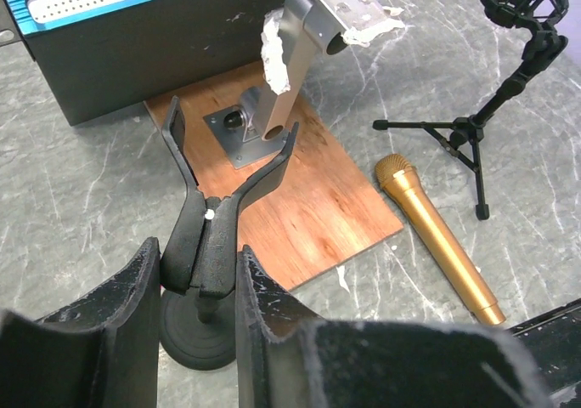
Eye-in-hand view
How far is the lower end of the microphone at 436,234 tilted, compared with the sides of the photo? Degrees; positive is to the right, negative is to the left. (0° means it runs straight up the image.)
34
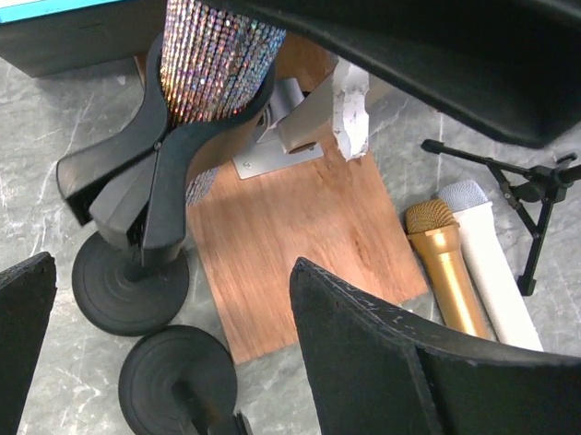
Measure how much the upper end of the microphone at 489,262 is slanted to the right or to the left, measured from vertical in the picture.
20° left
